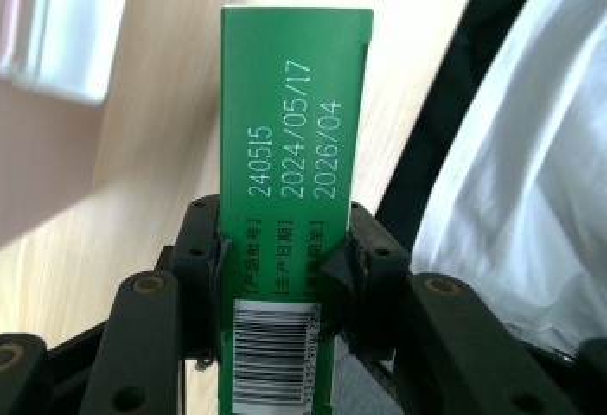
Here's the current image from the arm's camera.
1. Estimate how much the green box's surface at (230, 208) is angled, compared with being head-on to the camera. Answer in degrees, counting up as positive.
-13
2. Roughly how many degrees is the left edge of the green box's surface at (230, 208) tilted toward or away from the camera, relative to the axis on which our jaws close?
3 deg away.
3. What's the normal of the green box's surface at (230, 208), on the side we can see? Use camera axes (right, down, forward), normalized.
[0.11, 0.23, -0.97]
